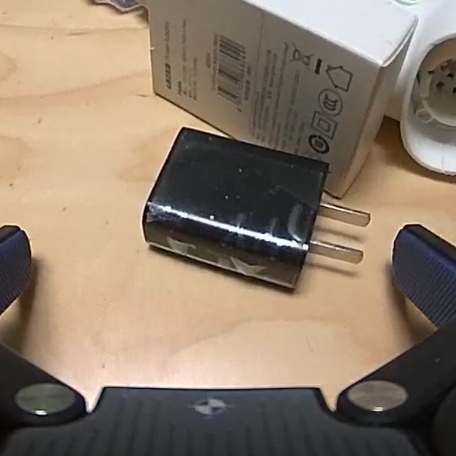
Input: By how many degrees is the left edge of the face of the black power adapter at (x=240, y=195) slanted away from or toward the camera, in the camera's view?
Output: 1 degree toward the camera.
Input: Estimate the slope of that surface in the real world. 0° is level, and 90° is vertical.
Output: 3 degrees.
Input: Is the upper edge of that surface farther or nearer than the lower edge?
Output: Farther.
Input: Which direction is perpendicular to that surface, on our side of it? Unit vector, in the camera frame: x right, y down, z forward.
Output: (0.00, -0.44, -0.90)
